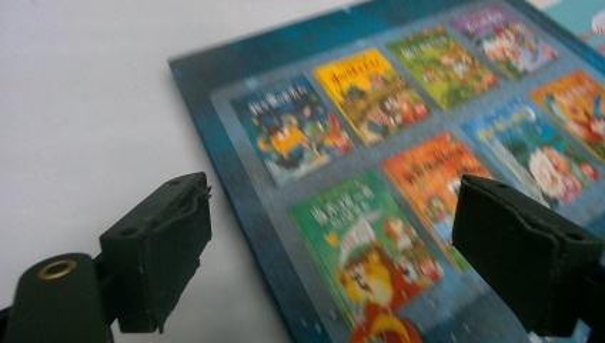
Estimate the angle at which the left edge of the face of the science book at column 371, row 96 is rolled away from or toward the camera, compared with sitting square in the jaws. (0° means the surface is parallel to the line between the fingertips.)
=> 2 deg toward the camera
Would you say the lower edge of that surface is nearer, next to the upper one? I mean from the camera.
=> yes
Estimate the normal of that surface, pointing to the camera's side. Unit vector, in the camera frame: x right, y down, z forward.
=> (0.04, -0.47, -0.88)
